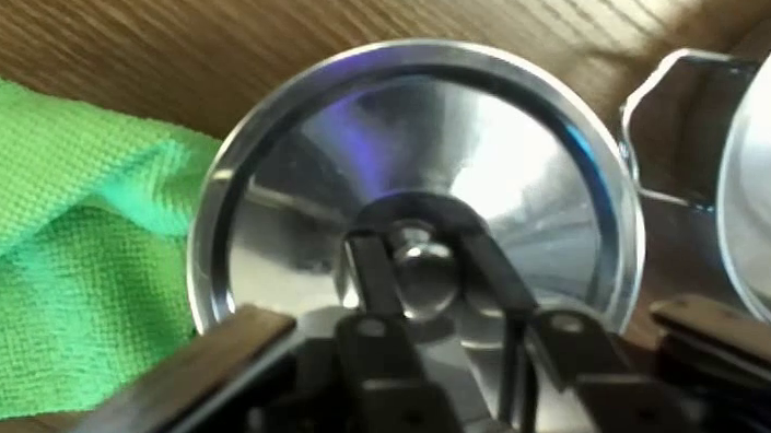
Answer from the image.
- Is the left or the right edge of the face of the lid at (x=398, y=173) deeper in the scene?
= Right
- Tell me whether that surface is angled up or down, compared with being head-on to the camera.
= Down
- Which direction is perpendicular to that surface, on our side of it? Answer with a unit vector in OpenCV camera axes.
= (0.16, 0.26, -0.95)
